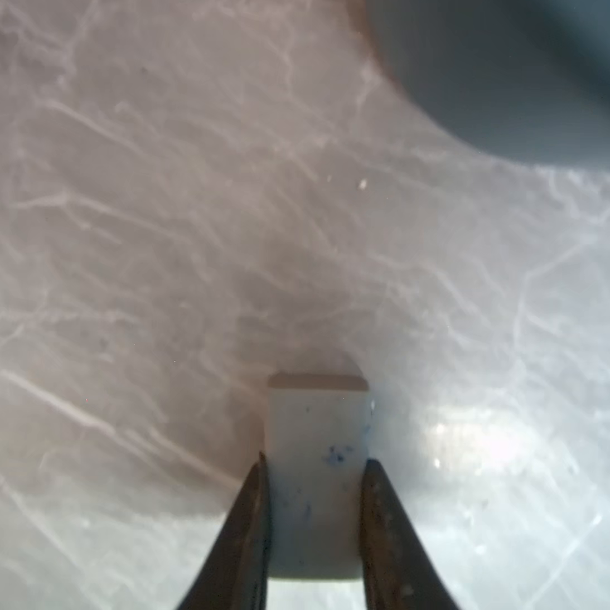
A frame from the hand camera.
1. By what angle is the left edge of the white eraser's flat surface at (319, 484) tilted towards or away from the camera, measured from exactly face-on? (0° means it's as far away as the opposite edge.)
2° away from the camera
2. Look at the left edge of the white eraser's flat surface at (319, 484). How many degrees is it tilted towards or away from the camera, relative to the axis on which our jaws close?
2° away from the camera
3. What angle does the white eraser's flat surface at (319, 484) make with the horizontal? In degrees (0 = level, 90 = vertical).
9°
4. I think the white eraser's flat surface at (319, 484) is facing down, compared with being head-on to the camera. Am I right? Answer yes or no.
yes
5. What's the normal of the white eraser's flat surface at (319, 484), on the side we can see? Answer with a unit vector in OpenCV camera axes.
(-0.07, 0.08, -0.99)
